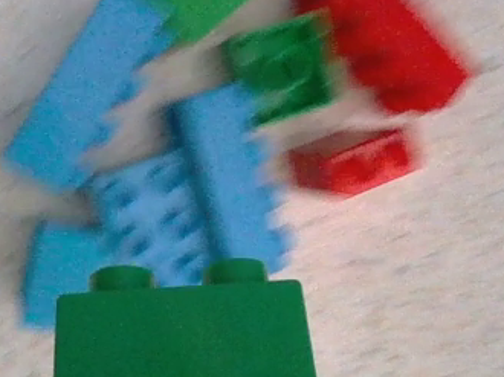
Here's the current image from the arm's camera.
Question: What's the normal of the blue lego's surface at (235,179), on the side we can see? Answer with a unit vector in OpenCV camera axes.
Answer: [0.39, 0.08, -0.92]

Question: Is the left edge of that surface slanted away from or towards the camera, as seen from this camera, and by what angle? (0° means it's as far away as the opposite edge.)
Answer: towards by 21°

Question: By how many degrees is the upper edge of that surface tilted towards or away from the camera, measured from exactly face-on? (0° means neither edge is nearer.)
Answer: towards by 4°

